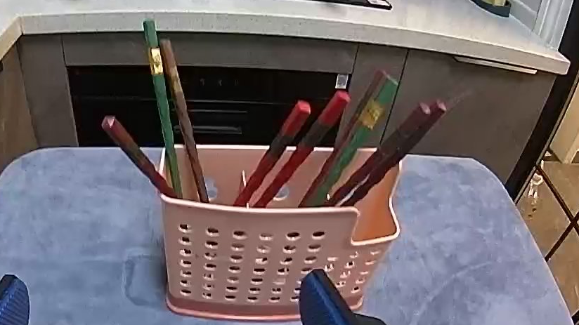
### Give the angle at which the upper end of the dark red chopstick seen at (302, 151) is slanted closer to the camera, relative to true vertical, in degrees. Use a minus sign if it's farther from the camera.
-1

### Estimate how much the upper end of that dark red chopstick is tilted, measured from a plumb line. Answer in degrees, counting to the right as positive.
22

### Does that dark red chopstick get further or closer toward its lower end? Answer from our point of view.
Further

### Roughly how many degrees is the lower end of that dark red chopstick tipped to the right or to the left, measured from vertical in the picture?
38° to the left

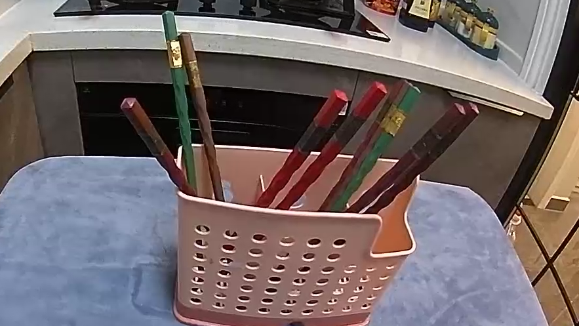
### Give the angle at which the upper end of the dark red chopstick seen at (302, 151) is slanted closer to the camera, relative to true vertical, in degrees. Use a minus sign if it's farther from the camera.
1

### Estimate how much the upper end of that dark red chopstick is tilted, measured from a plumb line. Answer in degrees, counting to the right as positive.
21

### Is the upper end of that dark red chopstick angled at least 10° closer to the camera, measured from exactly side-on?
Yep

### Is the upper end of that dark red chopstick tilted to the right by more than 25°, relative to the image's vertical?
Yep

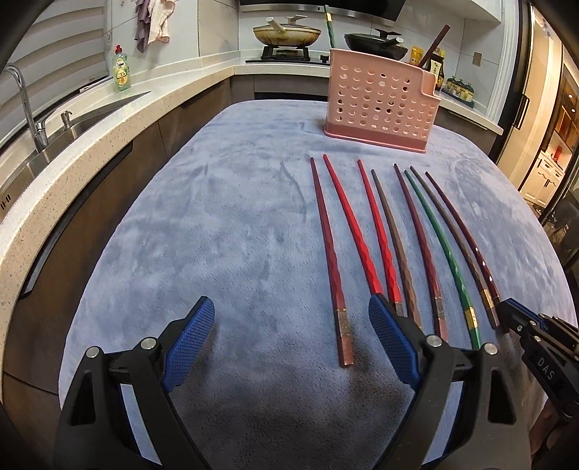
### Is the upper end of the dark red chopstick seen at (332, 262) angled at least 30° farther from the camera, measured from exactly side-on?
Yep

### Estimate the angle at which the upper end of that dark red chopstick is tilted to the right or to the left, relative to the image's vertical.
10° to the left

